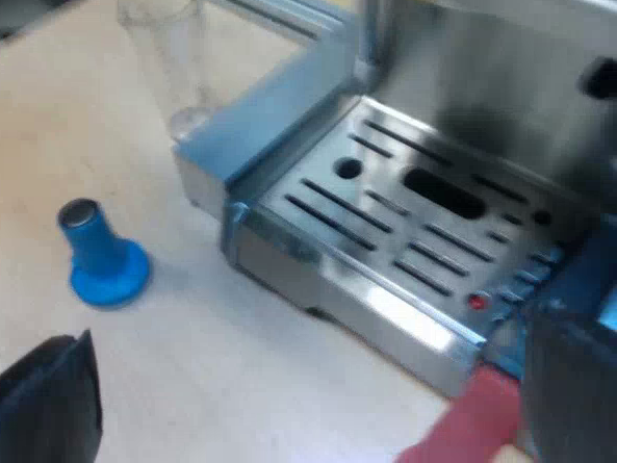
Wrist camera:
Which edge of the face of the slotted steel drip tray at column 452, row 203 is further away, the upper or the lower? Upper.
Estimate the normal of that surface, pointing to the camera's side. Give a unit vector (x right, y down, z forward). (-0.06, -0.63, -0.78)
